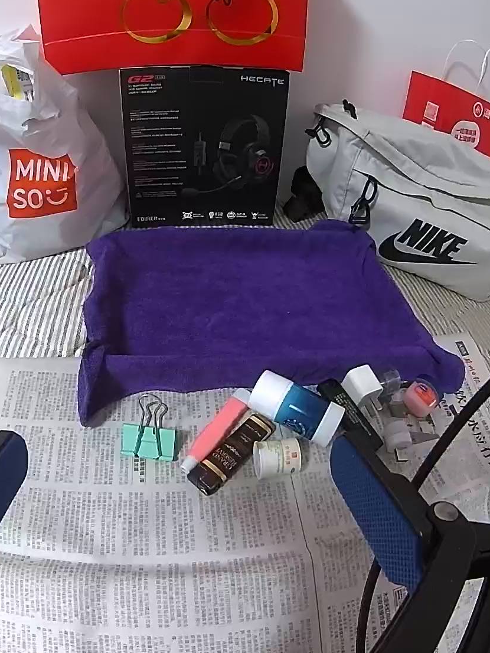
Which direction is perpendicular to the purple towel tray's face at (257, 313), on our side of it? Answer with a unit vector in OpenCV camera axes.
x=0.11, y=-0.69, z=-0.71

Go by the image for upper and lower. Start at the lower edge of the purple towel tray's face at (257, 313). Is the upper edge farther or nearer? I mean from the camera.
Farther

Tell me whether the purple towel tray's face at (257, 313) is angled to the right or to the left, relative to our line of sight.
To the right

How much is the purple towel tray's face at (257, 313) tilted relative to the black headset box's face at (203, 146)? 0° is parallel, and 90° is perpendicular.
90 degrees

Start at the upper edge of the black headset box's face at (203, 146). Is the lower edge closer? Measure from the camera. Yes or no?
No

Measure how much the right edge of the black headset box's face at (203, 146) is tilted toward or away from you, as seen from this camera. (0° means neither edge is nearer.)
Away from me by 6 degrees

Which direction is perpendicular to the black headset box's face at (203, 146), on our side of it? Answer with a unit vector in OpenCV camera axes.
x=0.17, y=0.72, z=-0.67

